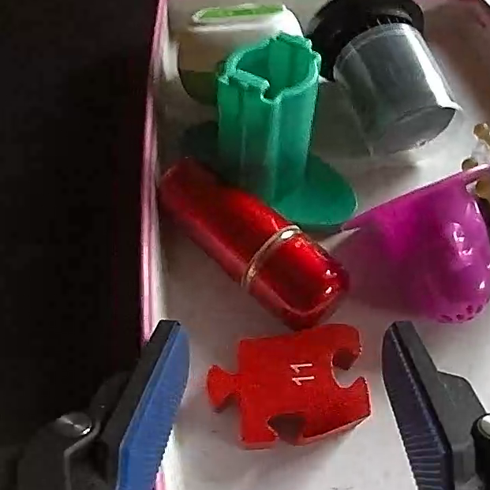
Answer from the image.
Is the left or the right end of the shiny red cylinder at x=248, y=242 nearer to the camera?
Right.

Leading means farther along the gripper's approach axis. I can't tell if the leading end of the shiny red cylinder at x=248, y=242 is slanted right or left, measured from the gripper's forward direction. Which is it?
Left.

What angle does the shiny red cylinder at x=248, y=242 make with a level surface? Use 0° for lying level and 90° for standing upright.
2°.

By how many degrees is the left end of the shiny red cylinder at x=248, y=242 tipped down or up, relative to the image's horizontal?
40° up.

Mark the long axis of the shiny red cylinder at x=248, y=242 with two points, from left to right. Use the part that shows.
x=166, y=172 and x=332, y=311

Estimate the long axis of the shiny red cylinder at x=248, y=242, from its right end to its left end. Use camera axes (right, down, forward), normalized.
(-0.71, -0.60, 0.38)

